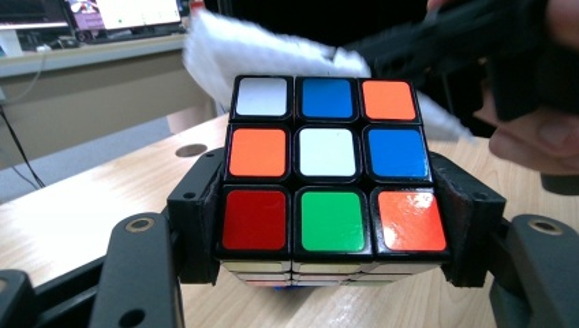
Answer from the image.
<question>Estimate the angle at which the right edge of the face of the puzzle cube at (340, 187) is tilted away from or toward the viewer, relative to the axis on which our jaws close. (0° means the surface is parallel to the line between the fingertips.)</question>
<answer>0 degrees</answer>
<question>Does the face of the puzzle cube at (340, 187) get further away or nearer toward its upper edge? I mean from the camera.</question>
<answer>Further away</answer>
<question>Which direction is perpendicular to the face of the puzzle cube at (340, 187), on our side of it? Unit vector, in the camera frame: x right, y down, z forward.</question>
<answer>(-0.01, -0.43, -0.90)</answer>
